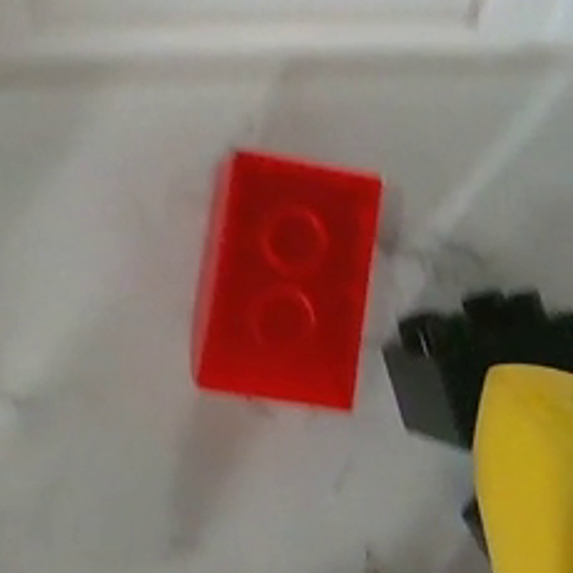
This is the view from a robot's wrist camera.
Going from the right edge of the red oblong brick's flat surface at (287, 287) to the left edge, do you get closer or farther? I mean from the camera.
closer

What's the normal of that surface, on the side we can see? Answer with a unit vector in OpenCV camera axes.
x=0.32, y=0.01, z=-0.95

